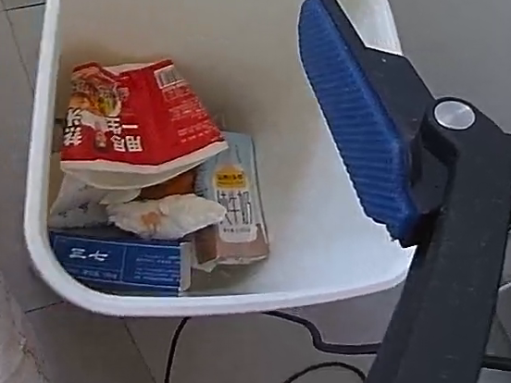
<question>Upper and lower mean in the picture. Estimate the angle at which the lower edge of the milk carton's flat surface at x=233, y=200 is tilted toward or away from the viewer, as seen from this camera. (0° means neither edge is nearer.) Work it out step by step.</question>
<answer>Normal (right, down, forward): x=0.40, y=-0.38, z=-0.84
Result: 23 degrees toward</answer>
